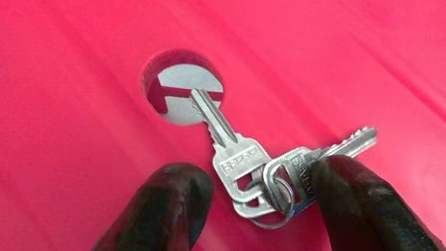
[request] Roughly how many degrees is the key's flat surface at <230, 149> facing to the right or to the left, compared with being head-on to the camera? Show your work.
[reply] Normal (right, down, forward): (-0.04, -0.47, -0.88)
Result: 1° left.
